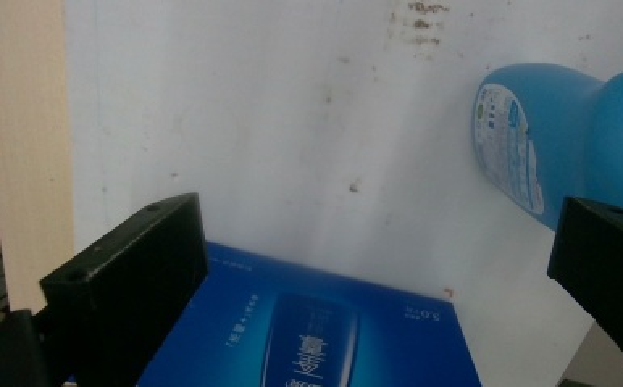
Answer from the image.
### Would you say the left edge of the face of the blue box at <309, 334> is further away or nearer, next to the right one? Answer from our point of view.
Nearer

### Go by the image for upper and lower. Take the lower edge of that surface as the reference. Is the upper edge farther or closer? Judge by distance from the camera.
Farther

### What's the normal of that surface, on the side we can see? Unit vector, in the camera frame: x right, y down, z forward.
(0.22, -0.91, -0.36)

